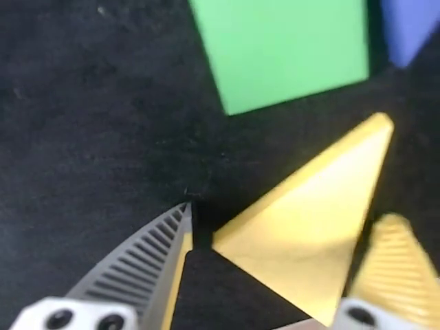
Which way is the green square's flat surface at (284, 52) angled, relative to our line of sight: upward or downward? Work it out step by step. Normal (right, down, forward): x=-0.10, y=0.51, z=-0.85
Result: Downward.
